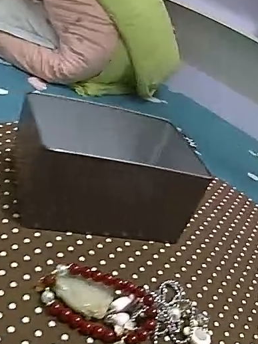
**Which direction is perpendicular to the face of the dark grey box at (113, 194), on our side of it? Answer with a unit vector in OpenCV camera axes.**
x=0.31, y=0.57, z=-0.76

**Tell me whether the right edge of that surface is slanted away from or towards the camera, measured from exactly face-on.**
away from the camera

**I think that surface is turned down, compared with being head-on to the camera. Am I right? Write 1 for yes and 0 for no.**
1

